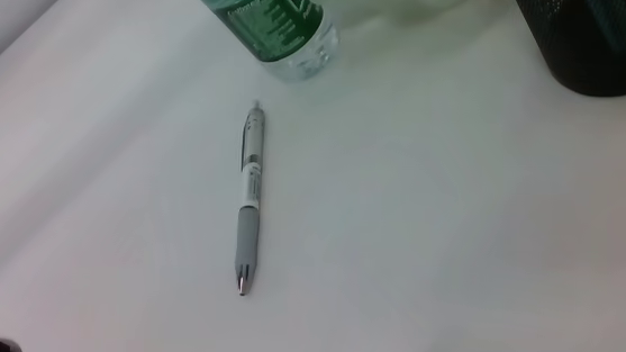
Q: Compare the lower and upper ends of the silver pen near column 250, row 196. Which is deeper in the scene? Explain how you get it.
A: Ends: upper column 255, row 101; lower column 244, row 295
Axis, lower to upper (right, down, forward): (-0.02, -0.78, 0.63)
Result: the upper end
